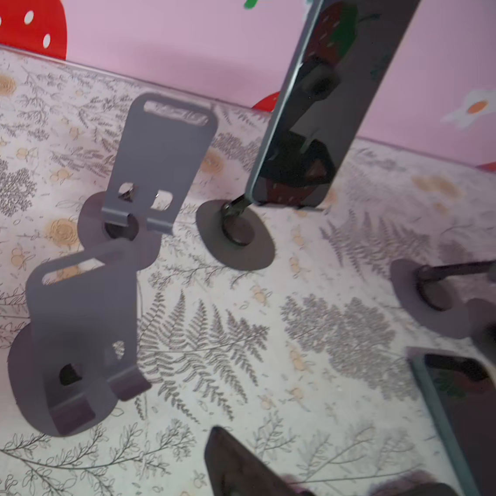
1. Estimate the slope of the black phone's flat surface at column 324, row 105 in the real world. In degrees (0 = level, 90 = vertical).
54 degrees
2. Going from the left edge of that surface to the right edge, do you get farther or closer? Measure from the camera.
farther
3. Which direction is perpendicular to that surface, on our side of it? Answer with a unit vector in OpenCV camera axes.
(0.58, 0.41, -0.71)
